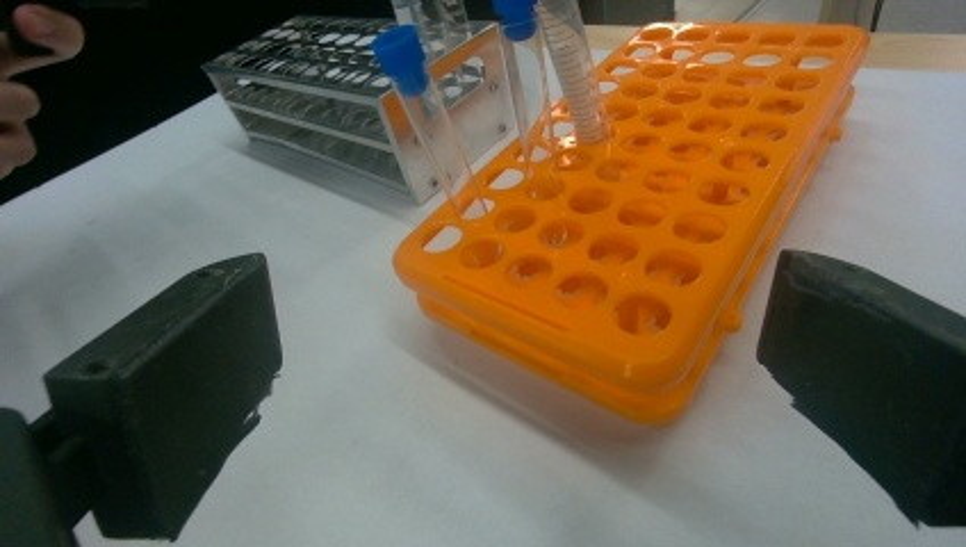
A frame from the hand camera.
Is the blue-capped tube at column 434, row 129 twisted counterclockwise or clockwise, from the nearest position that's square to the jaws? CCW
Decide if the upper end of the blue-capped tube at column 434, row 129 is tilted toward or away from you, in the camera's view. toward
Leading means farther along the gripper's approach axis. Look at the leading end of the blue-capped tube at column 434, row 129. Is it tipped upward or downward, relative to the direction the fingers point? down
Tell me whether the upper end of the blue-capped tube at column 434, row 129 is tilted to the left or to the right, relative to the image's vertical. left
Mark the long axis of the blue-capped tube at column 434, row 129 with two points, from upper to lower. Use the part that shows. column 390, row 30 and column 473, row 219
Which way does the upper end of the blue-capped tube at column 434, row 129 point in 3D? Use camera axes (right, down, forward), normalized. x=-0.29, y=-0.60, z=-0.75
